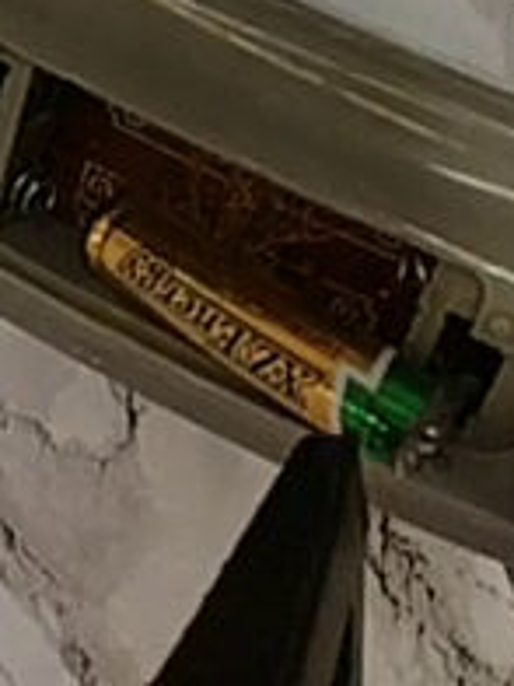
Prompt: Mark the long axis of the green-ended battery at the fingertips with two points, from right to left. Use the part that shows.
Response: column 417, row 433 and column 94, row 221

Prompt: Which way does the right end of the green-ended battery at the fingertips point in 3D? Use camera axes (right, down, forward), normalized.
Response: (0.79, 0.52, -0.33)

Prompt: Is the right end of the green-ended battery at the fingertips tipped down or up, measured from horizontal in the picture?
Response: Down.

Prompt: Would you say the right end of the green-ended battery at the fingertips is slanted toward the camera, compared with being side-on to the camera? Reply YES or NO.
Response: YES

